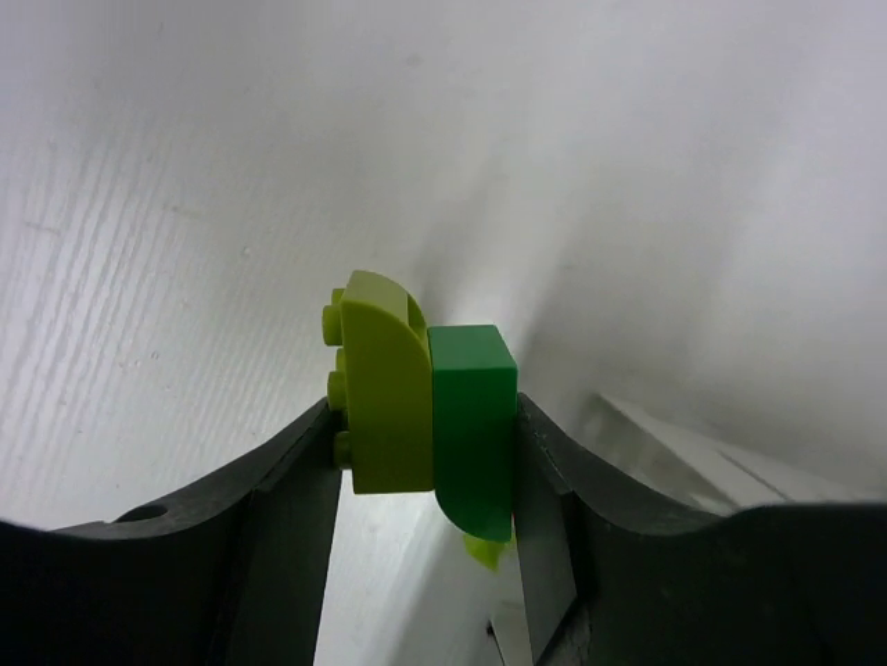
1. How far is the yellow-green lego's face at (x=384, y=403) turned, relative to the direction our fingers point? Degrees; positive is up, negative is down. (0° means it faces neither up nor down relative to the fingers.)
35
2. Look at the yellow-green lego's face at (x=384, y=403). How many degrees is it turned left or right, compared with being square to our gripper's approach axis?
8 deg right.
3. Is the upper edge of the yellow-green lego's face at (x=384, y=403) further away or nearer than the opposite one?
Nearer.
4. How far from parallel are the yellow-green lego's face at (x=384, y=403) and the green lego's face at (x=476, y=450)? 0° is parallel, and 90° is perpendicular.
2 deg.
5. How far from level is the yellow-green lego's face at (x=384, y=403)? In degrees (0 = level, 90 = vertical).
4 deg.
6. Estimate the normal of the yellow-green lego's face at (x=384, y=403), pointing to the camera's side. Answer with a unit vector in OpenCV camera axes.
x=0.11, y=0.26, z=-0.96
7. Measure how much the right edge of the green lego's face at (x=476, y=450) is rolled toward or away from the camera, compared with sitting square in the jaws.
5 deg away.
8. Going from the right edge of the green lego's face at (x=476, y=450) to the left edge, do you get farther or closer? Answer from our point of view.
Closer.
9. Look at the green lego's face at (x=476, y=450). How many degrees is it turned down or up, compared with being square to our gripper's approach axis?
33 deg up.
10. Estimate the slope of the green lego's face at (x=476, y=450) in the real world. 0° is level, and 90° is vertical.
6 deg.
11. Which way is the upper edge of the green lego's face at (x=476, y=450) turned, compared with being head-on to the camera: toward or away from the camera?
Toward.
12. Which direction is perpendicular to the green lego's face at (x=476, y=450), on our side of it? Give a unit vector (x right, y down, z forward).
x=0.08, y=0.28, z=-0.96
